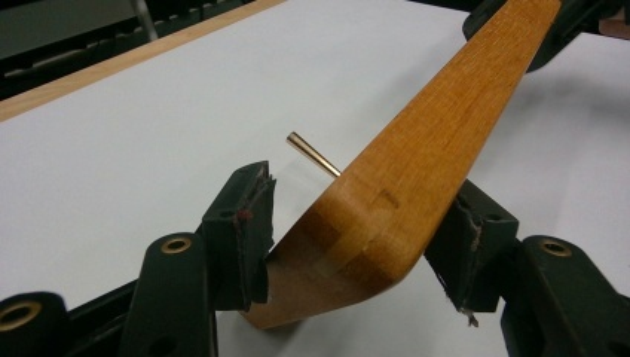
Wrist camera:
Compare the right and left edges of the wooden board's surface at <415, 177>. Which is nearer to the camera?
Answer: left
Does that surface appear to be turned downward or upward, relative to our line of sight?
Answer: up
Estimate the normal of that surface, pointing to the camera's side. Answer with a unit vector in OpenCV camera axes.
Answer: [0.14, -0.55, -0.82]
